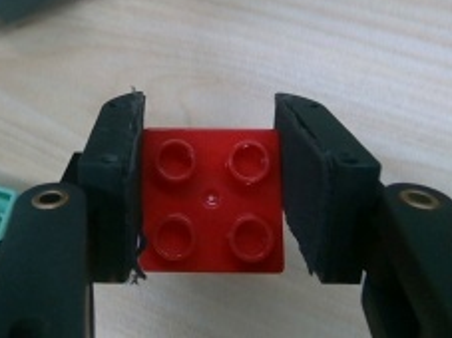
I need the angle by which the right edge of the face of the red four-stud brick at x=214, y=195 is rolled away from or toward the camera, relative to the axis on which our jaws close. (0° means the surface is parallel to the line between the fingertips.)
0°
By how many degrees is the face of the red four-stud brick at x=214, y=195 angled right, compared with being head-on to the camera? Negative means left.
6
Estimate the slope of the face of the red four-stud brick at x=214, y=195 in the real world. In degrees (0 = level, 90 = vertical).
13°
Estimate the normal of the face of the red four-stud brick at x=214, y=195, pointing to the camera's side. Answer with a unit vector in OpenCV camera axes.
[0.12, -0.05, -0.99]
